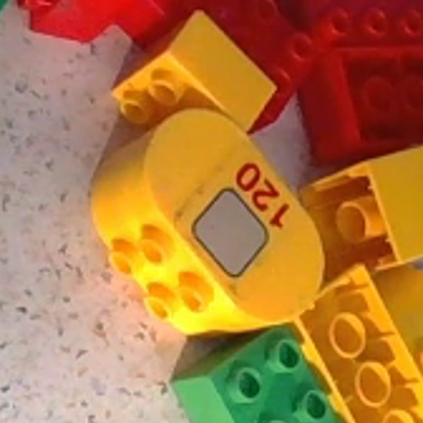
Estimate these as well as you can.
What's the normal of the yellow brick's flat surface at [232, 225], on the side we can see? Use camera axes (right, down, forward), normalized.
x=0.55, y=-0.24, z=-0.80
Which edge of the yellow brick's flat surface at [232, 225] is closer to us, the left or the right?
left
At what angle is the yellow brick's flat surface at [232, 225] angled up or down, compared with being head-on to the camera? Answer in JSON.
{"direction": "up", "degrees": 16}
